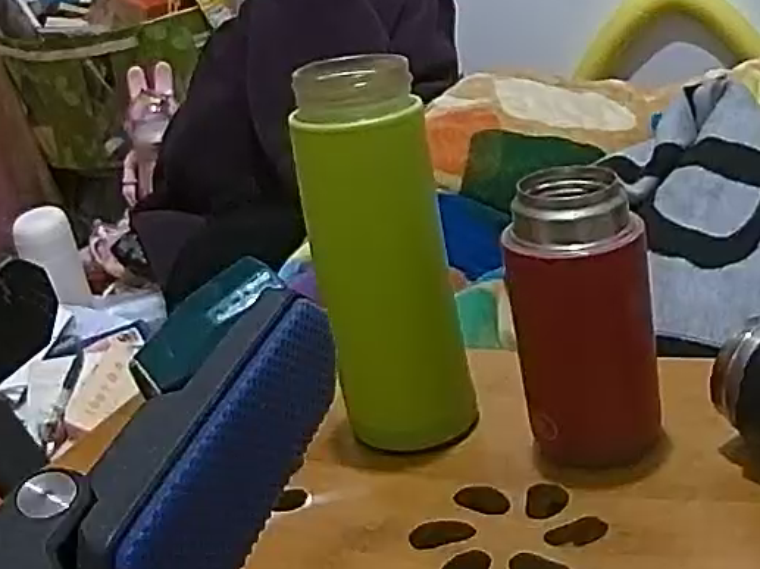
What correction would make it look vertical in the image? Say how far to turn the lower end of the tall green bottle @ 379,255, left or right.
Turn it left by 11 degrees
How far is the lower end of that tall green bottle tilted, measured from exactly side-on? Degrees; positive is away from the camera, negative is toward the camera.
20
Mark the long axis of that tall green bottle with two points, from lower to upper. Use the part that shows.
424,450 and 346,57
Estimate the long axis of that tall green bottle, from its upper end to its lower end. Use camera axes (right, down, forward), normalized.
[0.18, 0.92, 0.36]
